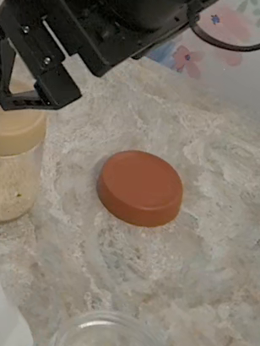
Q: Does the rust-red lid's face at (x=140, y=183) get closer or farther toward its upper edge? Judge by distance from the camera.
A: Farther
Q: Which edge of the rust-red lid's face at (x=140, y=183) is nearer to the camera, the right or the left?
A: The left edge
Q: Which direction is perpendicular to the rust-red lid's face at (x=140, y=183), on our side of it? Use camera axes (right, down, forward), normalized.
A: (0.16, -0.70, -0.69)
